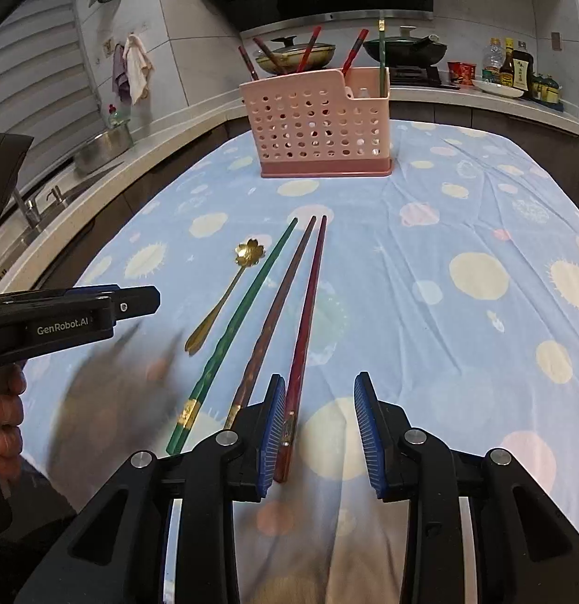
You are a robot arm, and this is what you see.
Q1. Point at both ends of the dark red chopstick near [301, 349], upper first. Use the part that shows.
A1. [324, 215] and [280, 482]

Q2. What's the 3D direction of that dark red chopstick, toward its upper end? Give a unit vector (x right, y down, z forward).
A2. [0.17, -0.74, 0.65]

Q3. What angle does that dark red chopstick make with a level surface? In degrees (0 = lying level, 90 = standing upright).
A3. 1°

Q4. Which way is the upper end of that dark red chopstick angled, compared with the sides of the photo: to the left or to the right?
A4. Right

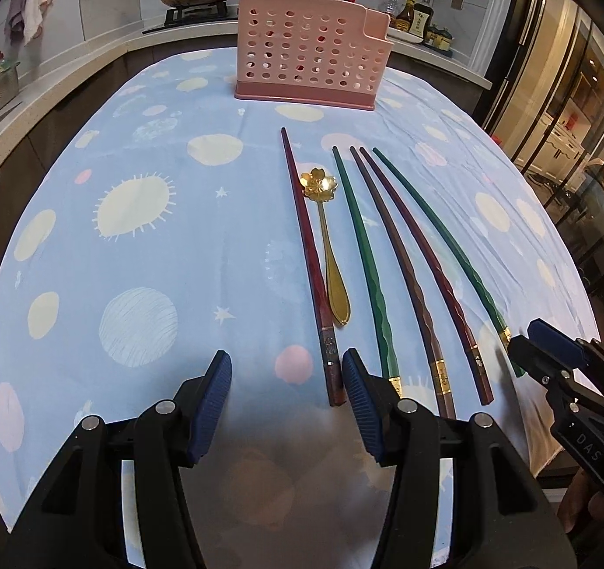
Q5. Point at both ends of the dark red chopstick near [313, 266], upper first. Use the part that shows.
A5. [282, 128] and [338, 406]

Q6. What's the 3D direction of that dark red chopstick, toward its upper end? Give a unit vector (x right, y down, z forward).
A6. [-0.15, -0.88, 0.46]

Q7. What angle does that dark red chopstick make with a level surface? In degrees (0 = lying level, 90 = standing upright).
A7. 0°

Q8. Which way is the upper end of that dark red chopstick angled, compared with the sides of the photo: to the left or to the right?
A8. Left

